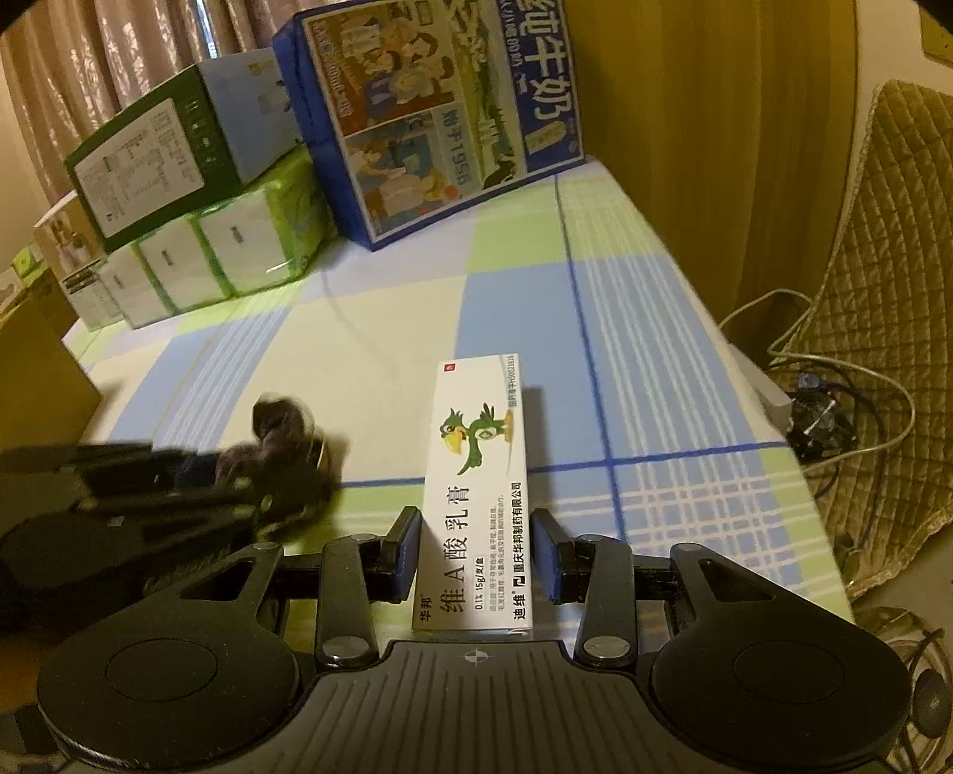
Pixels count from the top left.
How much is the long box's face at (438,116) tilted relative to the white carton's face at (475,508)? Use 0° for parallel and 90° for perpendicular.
86°
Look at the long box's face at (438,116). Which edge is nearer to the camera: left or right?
the left edge
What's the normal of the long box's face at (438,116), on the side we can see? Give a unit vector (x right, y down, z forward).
(0.58, 0.48, -0.66)
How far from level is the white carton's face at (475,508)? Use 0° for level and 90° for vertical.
3°
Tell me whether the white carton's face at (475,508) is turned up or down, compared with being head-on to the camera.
up
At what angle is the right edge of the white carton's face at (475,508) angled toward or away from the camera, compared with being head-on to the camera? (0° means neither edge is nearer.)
9° toward the camera
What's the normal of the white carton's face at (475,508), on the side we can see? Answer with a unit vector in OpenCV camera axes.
(-0.14, -0.68, -0.72)
